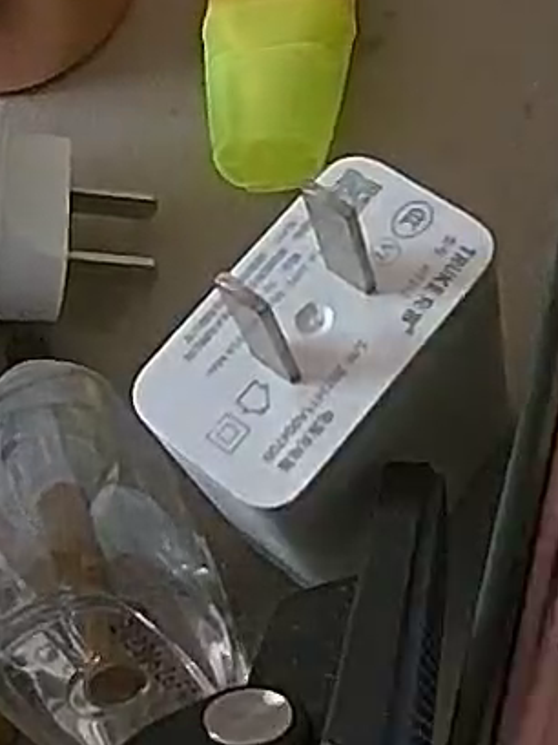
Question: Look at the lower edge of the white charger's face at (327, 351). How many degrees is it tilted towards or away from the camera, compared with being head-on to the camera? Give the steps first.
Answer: Normal (right, down, forward): [-0.22, -0.44, -0.87]
Result: towards by 27°

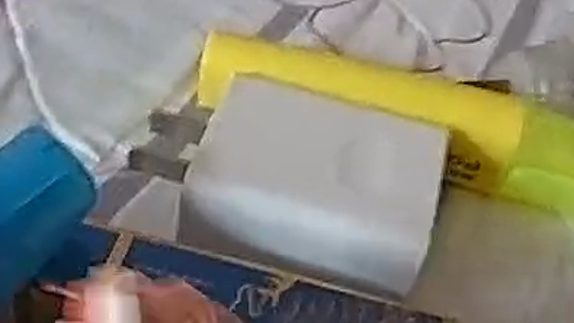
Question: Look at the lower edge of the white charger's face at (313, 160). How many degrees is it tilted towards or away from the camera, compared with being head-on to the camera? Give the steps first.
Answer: Normal (right, down, forward): [0.15, -0.71, -0.69]
Result: towards by 46°

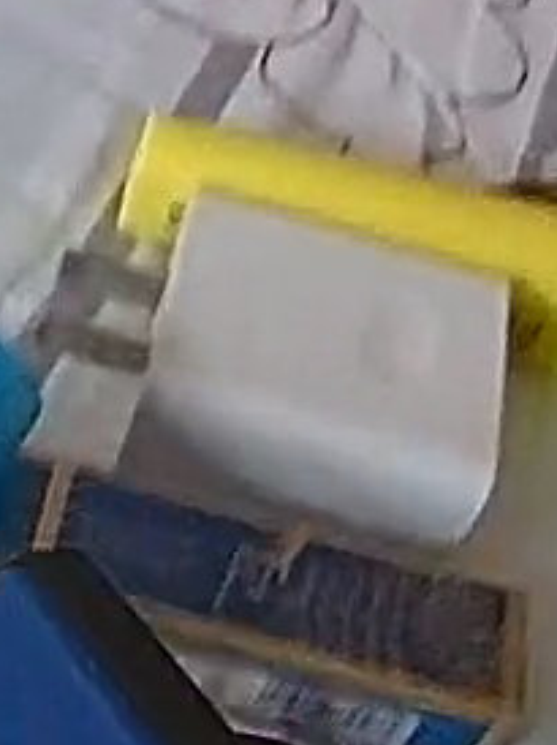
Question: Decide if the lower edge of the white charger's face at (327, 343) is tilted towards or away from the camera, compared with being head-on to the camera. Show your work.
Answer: Normal (right, down, forward): [0.29, -0.62, -0.73]
Result: towards

